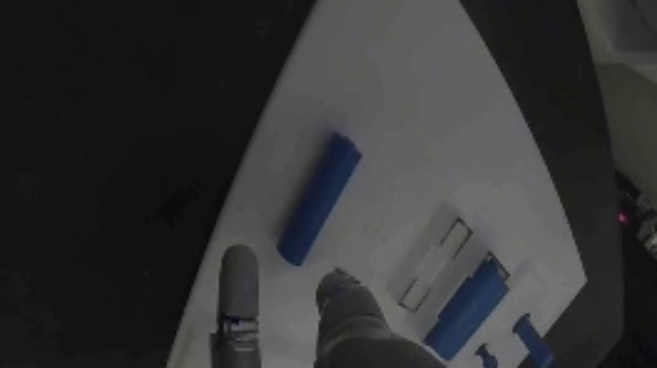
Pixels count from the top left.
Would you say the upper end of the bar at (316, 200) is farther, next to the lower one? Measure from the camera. Nope.
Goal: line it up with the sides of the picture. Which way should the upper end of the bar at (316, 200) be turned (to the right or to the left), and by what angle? Turn it 28 deg to the left.
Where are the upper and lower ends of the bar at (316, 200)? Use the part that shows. (348, 140) and (285, 259)
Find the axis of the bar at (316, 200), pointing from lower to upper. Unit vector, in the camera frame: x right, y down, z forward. [0.55, -0.83, -0.12]
